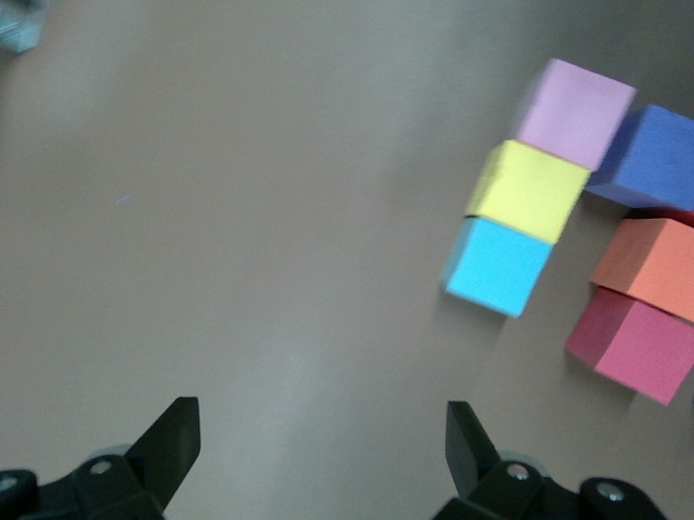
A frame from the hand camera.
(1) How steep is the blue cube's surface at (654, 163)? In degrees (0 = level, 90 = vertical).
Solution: 1°
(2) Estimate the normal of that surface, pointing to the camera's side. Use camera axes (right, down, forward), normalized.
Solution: (-0.11, 0.09, -0.99)
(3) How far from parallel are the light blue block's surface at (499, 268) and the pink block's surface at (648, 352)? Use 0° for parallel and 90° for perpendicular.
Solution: 1°
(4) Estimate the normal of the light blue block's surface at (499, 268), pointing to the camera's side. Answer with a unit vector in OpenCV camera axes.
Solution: (-0.13, 0.09, -0.99)
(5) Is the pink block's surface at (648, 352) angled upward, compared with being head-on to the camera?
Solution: No
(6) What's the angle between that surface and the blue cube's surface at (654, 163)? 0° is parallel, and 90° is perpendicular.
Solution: 1°
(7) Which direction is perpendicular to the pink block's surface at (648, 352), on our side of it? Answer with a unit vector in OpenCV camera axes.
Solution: (-0.13, 0.10, -0.99)
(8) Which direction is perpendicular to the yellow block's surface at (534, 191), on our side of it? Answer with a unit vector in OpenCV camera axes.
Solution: (-0.13, 0.09, -0.99)
